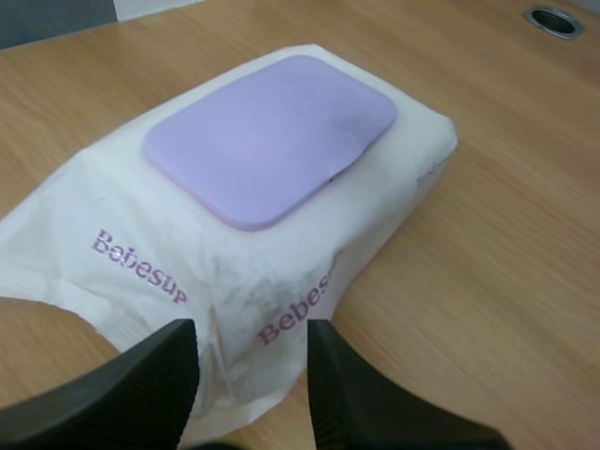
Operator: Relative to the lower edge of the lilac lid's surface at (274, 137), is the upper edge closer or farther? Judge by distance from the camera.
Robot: farther
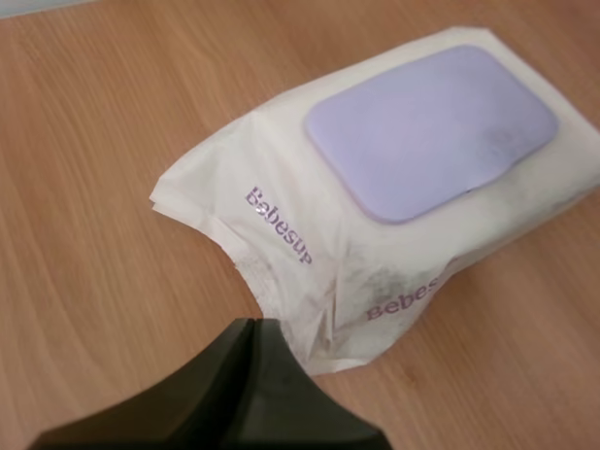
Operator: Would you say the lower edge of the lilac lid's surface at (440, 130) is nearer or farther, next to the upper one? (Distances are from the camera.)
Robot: nearer
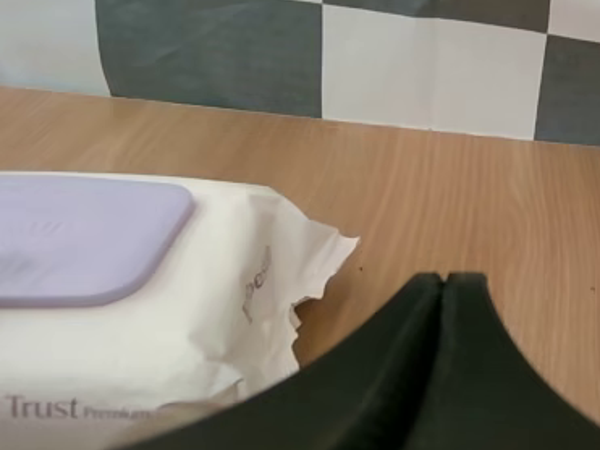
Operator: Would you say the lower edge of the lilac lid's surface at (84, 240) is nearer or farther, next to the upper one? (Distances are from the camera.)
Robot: nearer
